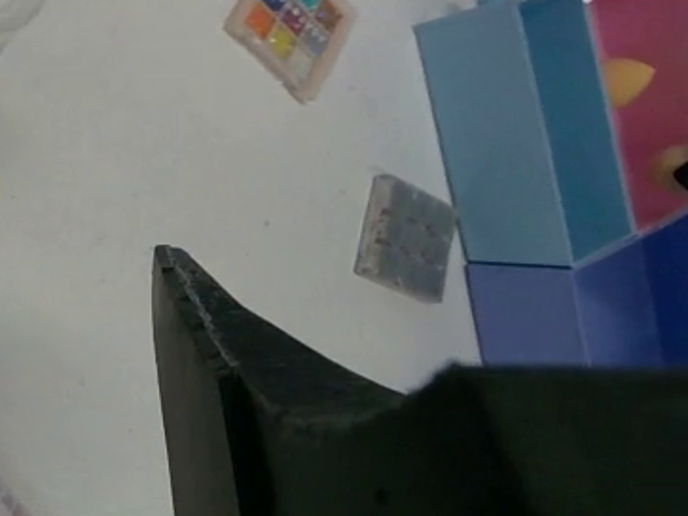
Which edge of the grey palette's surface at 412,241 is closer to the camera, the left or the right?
the left edge

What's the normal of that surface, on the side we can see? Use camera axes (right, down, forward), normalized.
x=0.72, y=0.02, z=-0.70

